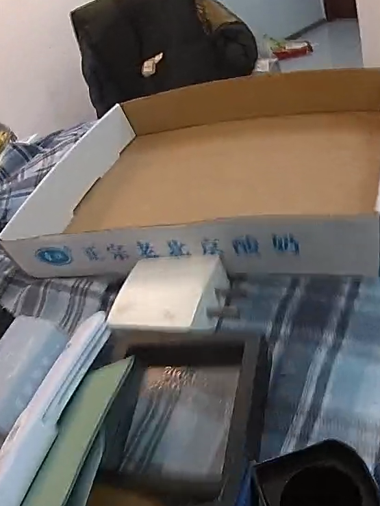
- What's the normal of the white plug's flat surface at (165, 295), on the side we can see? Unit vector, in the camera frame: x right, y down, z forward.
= (-0.35, -0.71, -0.61)
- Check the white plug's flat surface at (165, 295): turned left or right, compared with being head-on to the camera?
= Left
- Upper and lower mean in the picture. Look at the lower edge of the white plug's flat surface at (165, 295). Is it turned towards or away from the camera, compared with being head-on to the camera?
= Towards
